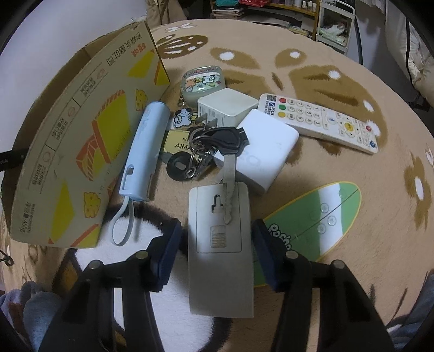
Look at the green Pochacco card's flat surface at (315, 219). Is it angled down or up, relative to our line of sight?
Up
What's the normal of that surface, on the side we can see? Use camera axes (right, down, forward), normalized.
(-0.22, -0.38, -0.90)
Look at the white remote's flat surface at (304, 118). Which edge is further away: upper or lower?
The upper edge
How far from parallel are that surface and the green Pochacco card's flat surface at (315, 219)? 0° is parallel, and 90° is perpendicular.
4 deg
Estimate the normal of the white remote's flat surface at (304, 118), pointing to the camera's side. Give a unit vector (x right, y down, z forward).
(-0.16, -0.38, -0.91)
